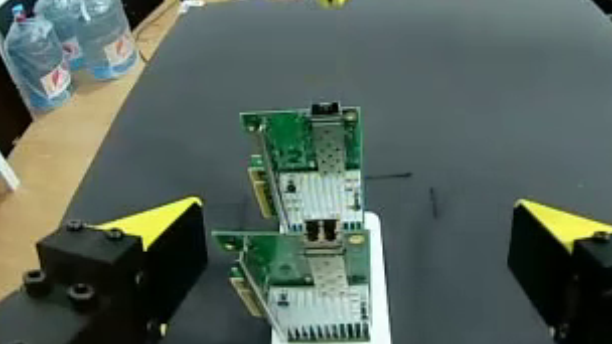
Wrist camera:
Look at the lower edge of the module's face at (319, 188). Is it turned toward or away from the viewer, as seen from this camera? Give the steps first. Normal (right, down, forward): [-0.01, 0.72, -0.69]
Result: away from the viewer
